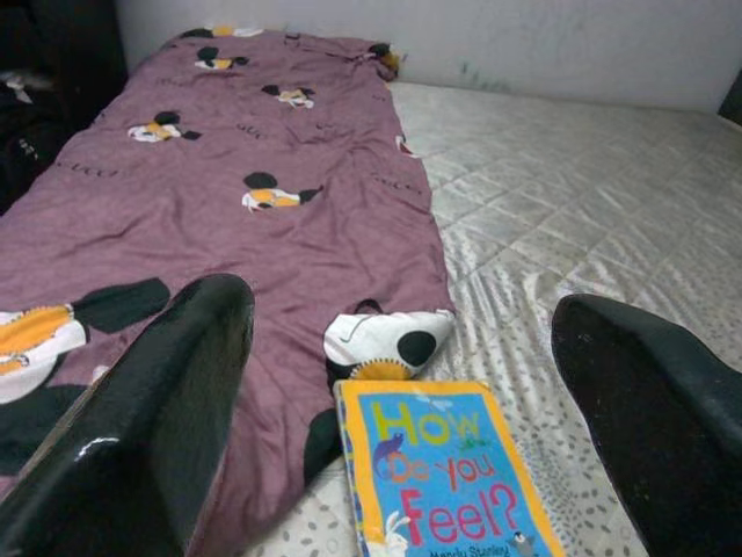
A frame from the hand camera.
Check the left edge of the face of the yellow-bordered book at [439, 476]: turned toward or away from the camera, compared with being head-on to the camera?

toward

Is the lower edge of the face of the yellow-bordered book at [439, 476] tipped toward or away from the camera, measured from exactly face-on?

toward

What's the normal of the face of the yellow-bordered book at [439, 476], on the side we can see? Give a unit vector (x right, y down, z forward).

[0.24, -0.77, -0.59]

